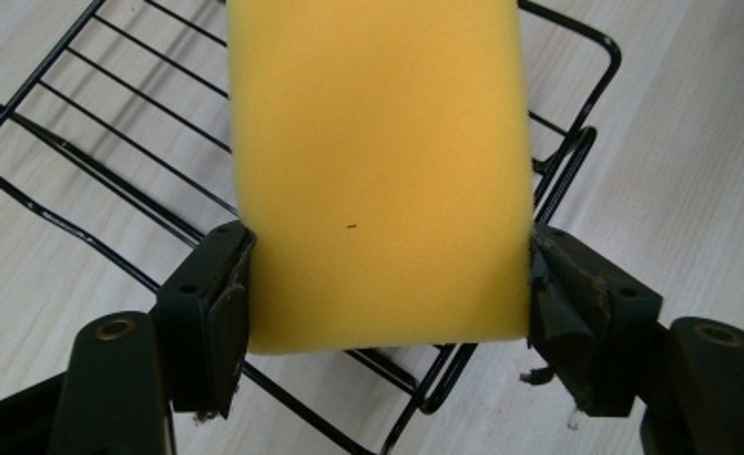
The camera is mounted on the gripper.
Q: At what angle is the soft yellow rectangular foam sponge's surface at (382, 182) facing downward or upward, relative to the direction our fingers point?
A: upward by 17°
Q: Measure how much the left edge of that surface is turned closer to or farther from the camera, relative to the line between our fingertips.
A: farther from the camera by 3°
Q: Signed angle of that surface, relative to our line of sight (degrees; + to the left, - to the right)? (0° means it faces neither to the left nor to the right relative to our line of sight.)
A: -1
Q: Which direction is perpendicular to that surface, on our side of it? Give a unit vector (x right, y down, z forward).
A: [0.00, 0.00, -1.00]
